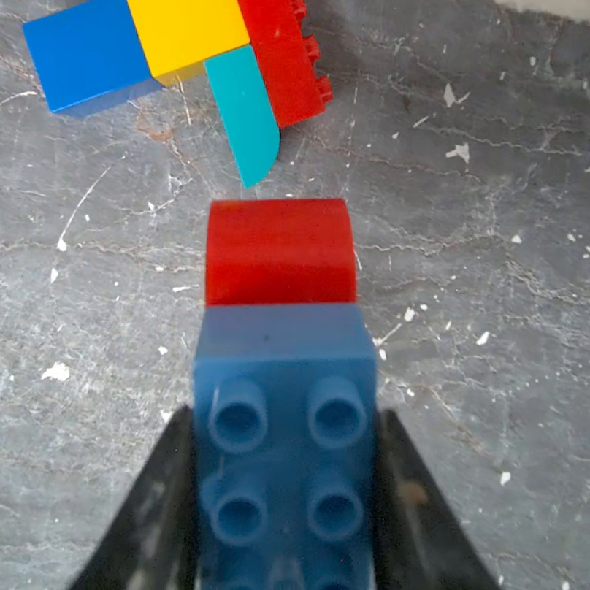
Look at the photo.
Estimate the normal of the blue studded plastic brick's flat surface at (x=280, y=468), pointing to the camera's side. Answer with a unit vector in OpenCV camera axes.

(0.01, 0.27, -0.96)

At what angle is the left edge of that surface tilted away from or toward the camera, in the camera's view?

1° away from the camera

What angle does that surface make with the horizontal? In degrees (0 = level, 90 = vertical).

5°

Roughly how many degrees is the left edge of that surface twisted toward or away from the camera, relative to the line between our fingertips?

1° toward the camera

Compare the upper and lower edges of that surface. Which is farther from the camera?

the lower edge

